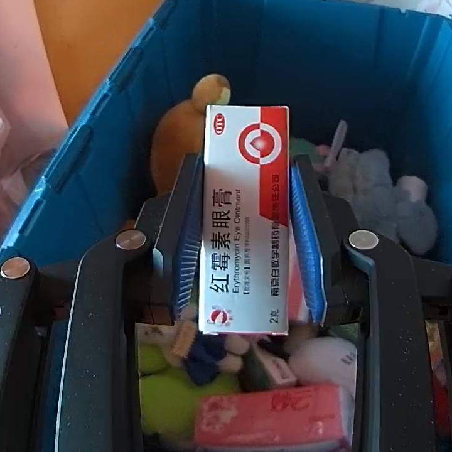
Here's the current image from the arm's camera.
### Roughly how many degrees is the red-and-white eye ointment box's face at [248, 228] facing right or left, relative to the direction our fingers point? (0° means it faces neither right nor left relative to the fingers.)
0°

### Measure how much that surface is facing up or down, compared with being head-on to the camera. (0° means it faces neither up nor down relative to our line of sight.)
1° down

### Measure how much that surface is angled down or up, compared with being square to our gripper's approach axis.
39° up

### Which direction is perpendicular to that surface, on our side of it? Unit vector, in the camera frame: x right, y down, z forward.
x=-0.04, y=0.01, z=-1.00

